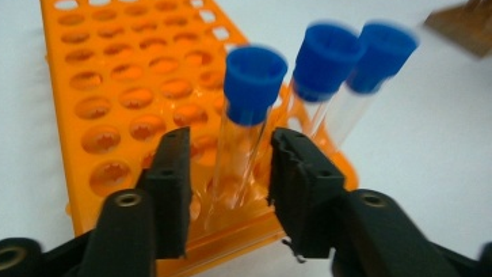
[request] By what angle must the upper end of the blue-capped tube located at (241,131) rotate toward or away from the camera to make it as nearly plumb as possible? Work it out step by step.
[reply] Ends: upper (259,47); lower (223,213)
Axis, lower to upper (right, down, forward): [0.15, -0.64, -0.76]
Up: [0.16, -0.63, -0.76]
Result: Turn it 1° toward the camera
